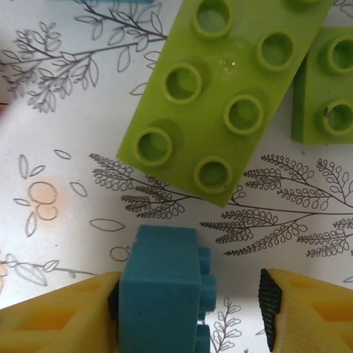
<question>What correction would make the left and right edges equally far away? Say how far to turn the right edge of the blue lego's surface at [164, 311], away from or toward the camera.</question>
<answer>turn it 6° away from the camera</answer>
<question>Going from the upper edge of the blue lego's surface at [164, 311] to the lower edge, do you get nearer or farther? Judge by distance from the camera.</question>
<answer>farther</answer>
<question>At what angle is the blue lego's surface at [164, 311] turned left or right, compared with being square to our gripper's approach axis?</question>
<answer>1° left</answer>
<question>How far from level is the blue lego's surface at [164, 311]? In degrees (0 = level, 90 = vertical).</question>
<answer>2°</answer>
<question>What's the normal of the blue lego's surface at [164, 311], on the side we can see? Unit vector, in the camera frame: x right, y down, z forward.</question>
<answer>(-0.06, 0.24, -0.97)</answer>
